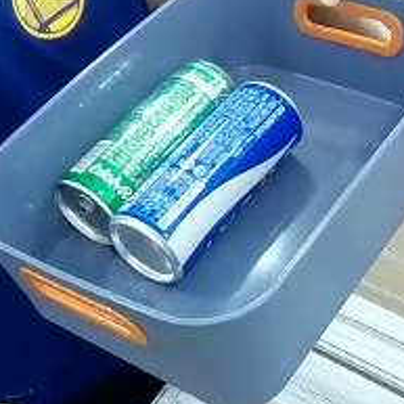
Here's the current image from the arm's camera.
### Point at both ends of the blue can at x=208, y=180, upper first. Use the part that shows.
x=282, y=93 and x=135, y=269

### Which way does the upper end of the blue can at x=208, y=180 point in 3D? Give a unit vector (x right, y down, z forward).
x=0.55, y=-0.68, z=0.48

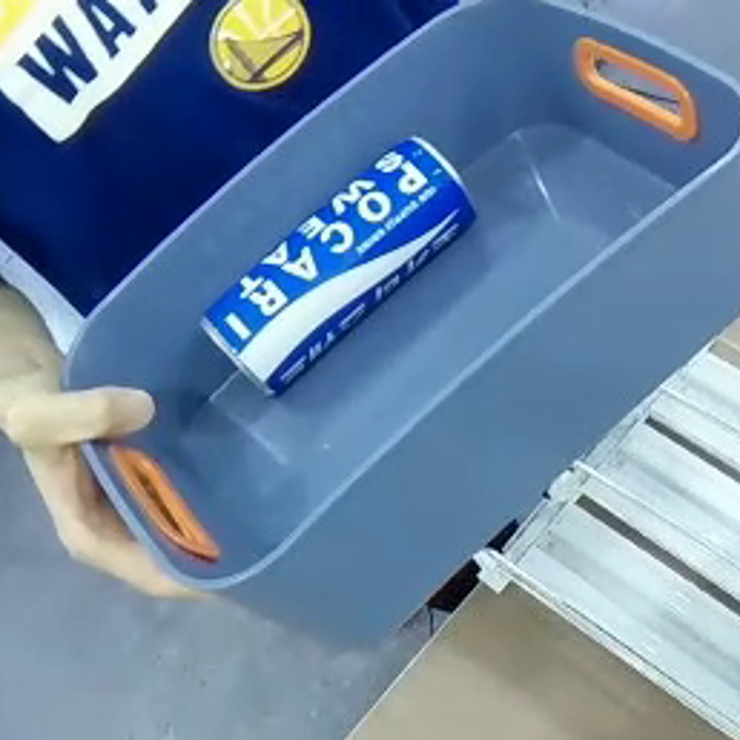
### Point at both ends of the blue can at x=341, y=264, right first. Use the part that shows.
x=453, y=171 and x=233, y=362

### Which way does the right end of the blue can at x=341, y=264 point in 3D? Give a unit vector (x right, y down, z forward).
x=0.74, y=-0.67, z=0.06

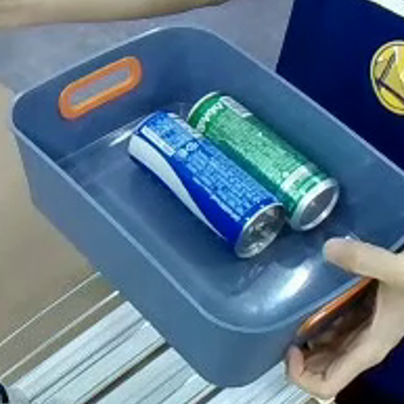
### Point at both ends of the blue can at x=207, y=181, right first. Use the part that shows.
x=275, y=237 and x=138, y=127

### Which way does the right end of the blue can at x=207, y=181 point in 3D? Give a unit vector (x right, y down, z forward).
x=0.68, y=0.57, z=-0.46

